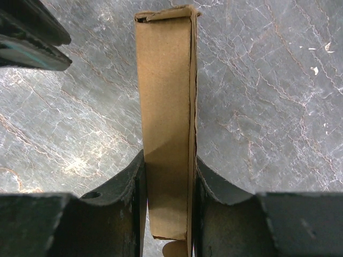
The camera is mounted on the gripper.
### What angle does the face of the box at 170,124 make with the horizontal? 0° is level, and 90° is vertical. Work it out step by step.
Normal (right, down, forward): x=-0.20, y=0.37, z=-0.91
Up: x=0.14, y=0.26, z=-0.96
Result: 21°

